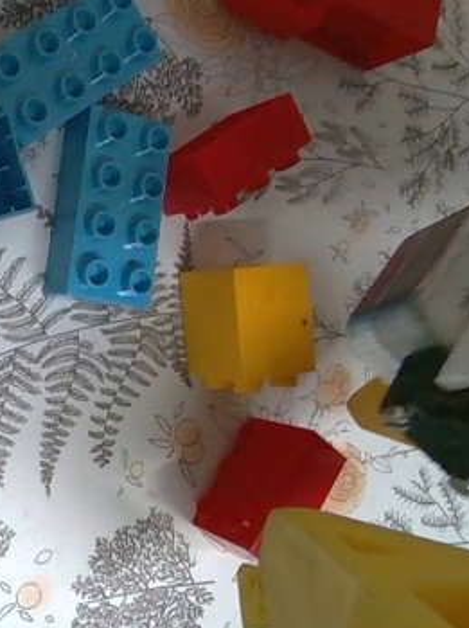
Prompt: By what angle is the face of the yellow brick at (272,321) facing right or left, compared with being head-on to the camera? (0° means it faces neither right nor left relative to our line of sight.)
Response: right by 40°

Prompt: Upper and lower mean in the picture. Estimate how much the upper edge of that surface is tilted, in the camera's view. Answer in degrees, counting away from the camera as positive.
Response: -2

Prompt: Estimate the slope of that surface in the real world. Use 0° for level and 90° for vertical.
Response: 2°

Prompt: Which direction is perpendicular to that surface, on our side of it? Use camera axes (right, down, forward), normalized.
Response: [0.61, 0.02, -0.79]

